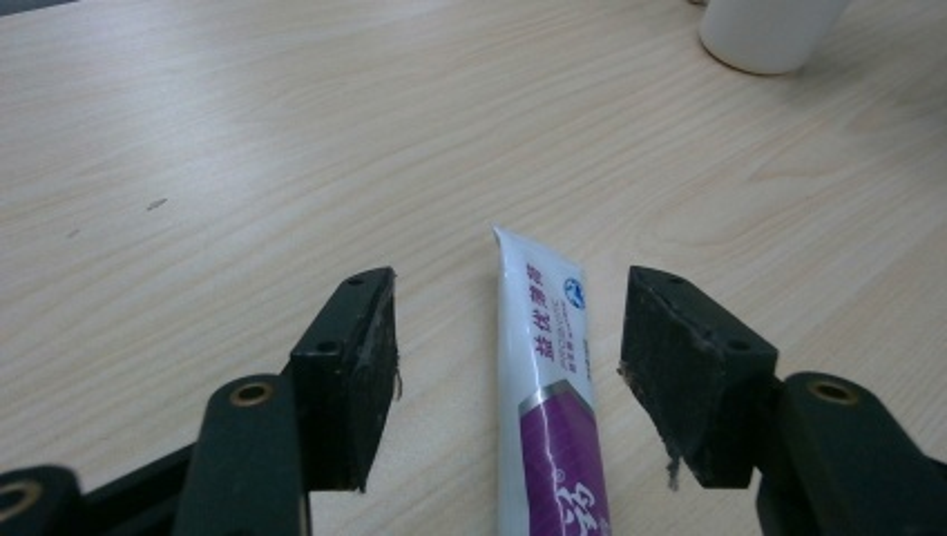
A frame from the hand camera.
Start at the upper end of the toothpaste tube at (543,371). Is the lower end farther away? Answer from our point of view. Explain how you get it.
Ends: lower (553,535); upper (534,225)
Axis, upper to lower (right, down, forward): (-0.03, 0.78, -0.63)
Result: no
